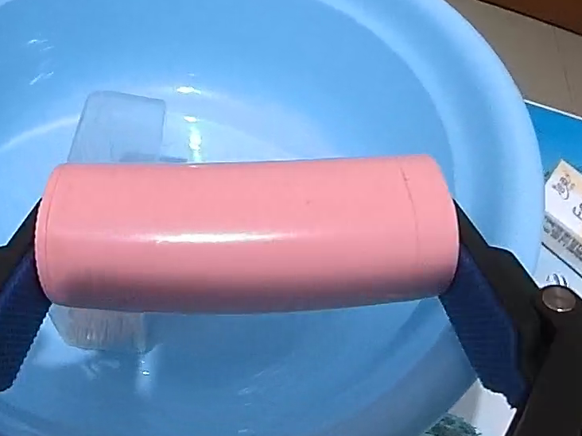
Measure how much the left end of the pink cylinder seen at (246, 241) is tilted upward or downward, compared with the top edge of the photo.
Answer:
1 deg down
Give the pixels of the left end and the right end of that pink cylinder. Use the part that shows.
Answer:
(34, 235) and (458, 225)
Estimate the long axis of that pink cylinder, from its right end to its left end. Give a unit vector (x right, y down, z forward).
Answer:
x=-1.00, y=0.04, z=-0.09
